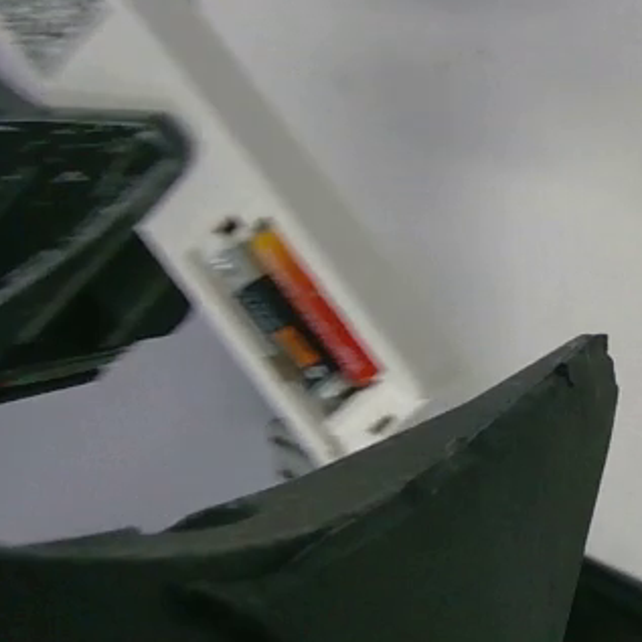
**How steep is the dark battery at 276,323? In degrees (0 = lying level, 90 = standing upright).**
6 degrees

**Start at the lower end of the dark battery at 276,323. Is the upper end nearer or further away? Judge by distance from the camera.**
Further away

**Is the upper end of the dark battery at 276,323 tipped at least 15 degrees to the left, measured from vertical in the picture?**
Yes

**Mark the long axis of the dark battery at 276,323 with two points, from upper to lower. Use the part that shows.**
210,238 and 339,403

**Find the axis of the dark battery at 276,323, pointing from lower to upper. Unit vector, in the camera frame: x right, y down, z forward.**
[-0.54, -0.79, 0.27]

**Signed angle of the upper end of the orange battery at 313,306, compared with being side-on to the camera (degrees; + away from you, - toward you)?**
15

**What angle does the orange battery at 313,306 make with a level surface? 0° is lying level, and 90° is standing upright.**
6 degrees

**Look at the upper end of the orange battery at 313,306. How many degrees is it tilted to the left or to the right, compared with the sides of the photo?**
To the left by 37 degrees

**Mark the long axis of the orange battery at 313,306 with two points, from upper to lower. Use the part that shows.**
252,225 and 370,382

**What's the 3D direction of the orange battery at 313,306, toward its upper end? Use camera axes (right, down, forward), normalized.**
[-0.54, -0.81, 0.25]

